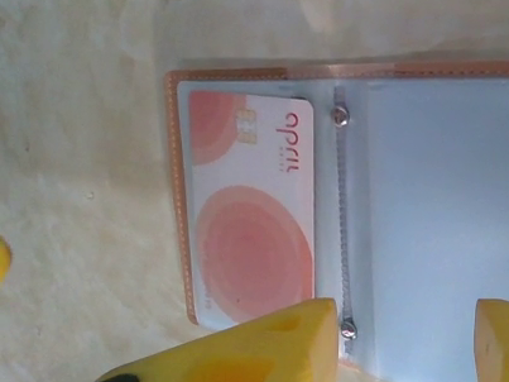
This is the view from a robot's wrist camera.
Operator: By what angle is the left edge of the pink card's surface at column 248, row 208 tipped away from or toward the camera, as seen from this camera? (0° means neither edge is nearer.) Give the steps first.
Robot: Normal (right, down, forward): [-0.67, 0.21, -0.71]
Result: away by 45°
